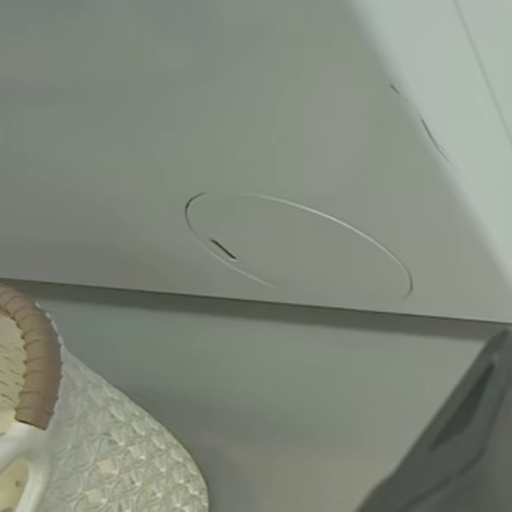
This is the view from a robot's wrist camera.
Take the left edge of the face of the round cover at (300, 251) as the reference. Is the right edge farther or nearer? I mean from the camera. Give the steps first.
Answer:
Normal (right, down, forward): (-0.38, 0.85, -0.37)
Result: nearer
